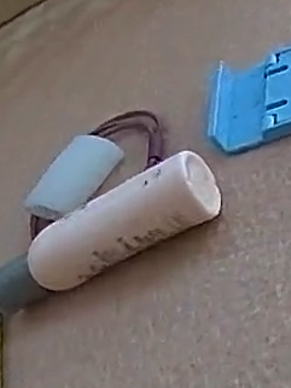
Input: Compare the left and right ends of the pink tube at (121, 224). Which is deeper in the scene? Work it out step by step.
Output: Ends: right (214, 176); left (31, 276)
Axis, left to right (right, down, forward): [0.80, -0.42, -0.43]
Result: Left
